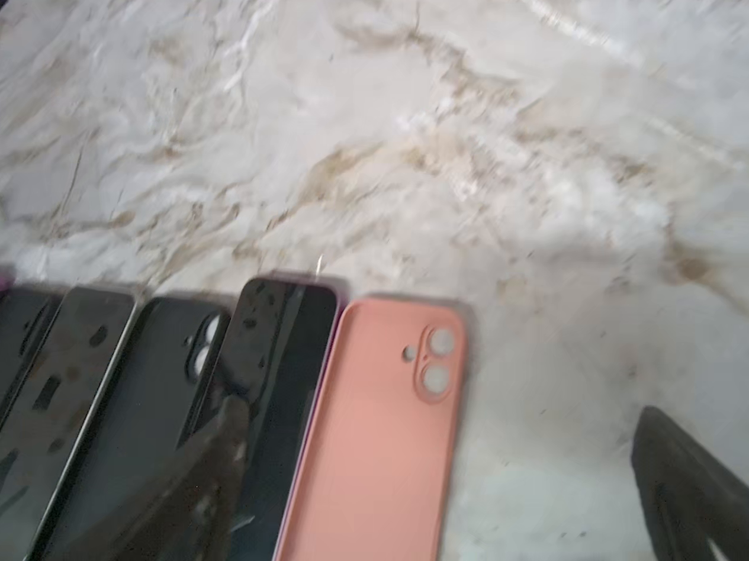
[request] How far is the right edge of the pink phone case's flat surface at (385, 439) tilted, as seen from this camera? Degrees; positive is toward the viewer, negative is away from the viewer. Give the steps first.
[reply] Normal (right, down, forward): [-0.38, -0.29, -0.88]
Result: 21
